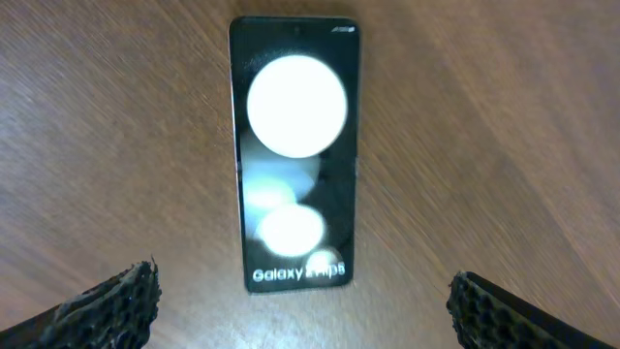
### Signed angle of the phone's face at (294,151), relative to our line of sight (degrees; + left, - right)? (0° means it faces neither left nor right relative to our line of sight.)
-6

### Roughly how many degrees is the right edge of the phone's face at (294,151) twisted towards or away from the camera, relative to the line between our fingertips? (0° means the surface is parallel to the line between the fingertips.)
9° away

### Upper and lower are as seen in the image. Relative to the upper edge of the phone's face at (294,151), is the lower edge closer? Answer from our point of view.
nope

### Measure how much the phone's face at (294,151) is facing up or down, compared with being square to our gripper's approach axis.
12° up

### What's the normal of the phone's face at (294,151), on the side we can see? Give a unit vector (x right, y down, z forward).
(0.15, 0.24, -0.96)

